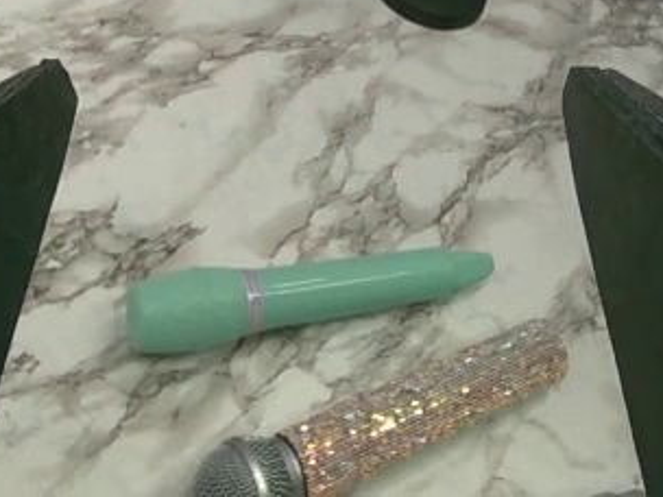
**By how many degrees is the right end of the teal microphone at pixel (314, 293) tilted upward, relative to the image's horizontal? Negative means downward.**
9

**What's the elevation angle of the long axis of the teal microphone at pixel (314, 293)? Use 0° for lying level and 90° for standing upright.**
4 deg.

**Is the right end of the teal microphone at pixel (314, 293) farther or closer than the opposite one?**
Farther.

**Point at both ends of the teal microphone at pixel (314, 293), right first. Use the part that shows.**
(492, 263) and (128, 322)

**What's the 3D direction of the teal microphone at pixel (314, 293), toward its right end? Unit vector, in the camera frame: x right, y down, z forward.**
[0.89, -0.11, 0.44]

